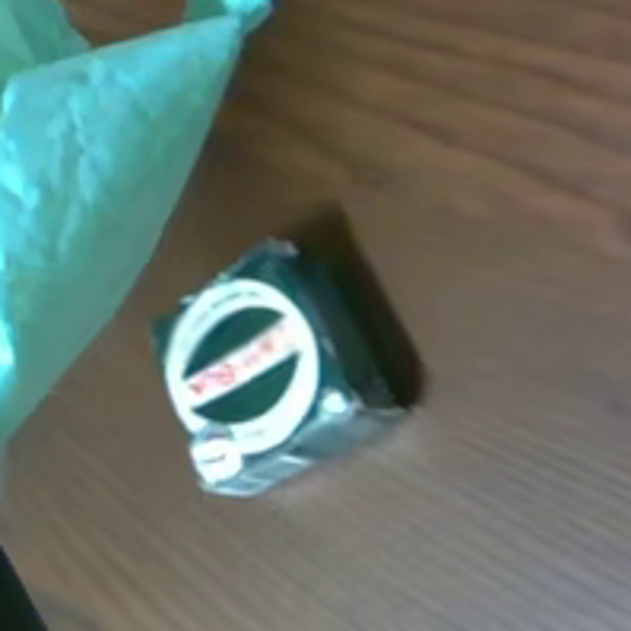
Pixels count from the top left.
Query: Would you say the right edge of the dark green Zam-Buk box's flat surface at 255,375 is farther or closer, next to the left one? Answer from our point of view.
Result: Closer.
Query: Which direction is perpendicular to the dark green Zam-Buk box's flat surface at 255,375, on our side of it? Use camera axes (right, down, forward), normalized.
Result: x=-0.56, y=-0.14, z=-0.81
